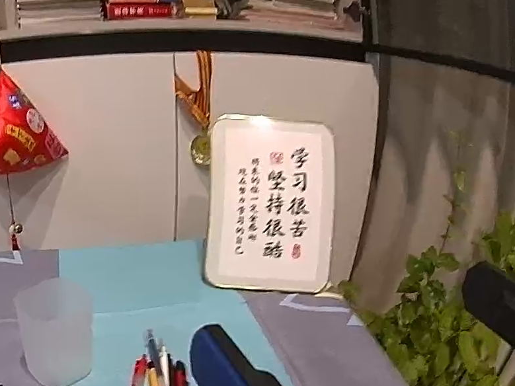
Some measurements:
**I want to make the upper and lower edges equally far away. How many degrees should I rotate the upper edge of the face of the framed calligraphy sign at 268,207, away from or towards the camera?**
turn it 3° towards the camera

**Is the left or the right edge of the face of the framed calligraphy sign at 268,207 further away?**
the right edge

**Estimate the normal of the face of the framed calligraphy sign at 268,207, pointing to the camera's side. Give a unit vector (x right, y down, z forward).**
x=0.14, y=-0.09, z=-0.99

